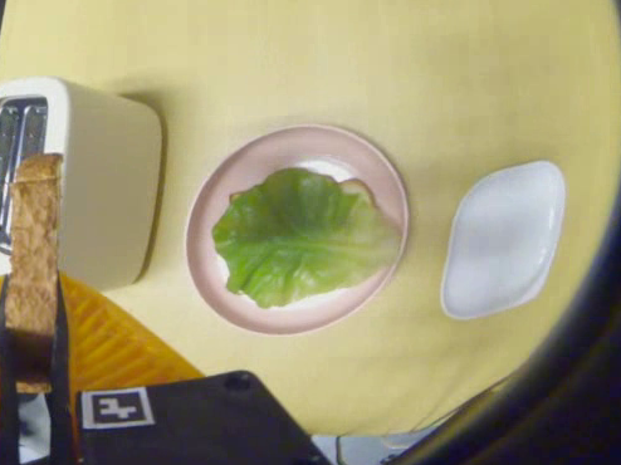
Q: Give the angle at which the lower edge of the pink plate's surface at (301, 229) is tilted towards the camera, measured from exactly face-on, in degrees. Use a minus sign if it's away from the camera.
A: -5
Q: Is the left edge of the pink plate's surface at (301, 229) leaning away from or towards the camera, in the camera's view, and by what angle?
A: 8 deg away
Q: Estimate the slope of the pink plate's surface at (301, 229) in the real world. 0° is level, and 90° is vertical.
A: 3 deg
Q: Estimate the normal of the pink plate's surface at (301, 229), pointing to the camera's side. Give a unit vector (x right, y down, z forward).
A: (-0.11, 0.09, -0.99)
